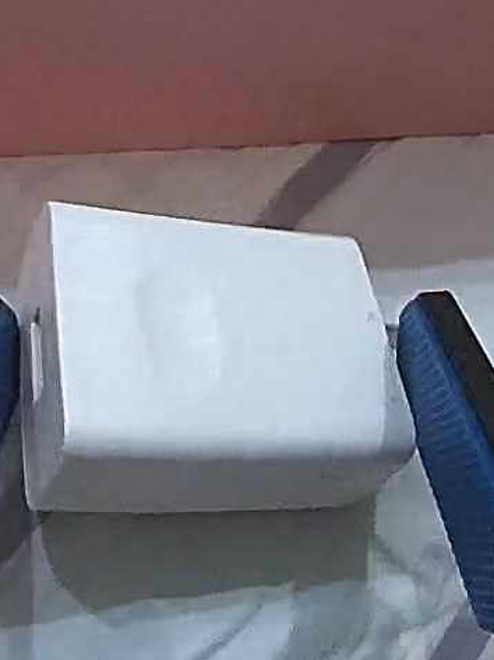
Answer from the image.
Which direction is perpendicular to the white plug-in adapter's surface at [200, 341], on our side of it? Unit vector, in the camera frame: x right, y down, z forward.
(0.31, -0.43, -0.85)
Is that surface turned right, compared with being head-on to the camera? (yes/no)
yes
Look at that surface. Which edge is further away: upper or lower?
upper
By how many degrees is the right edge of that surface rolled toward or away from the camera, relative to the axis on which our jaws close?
away by 15 deg
